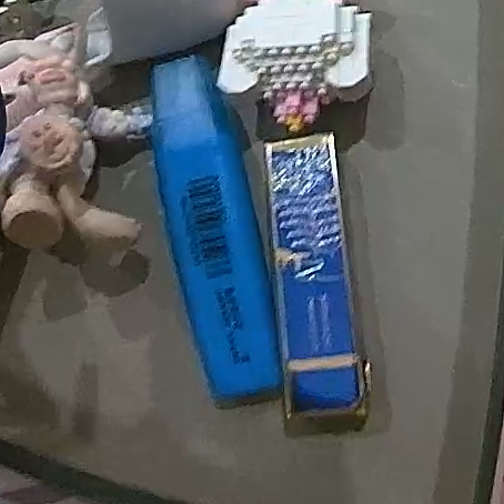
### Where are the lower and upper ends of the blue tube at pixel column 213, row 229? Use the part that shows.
column 251, row 399 and column 180, row 55

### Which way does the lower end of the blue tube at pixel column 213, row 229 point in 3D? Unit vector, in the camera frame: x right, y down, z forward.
(0.20, 0.97, -0.13)

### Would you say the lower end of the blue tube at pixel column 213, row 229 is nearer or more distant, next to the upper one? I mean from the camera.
Nearer

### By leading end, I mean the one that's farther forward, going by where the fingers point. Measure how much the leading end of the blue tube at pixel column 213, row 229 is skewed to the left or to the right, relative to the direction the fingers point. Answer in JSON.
{"direction": "left", "degrees": 16}

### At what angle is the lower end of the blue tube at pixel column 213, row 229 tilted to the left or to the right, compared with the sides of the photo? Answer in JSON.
{"direction": "right", "degrees": 12}

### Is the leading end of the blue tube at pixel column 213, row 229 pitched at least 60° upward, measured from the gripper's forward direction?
No

